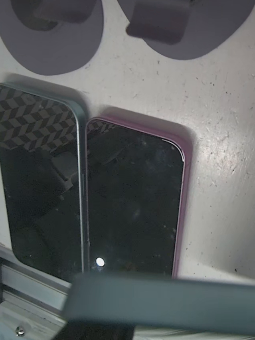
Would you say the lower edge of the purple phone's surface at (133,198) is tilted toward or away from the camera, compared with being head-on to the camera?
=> away
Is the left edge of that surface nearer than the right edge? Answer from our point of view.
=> no
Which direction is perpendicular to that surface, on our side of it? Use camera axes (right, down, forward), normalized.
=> (-0.53, 0.40, -0.75)
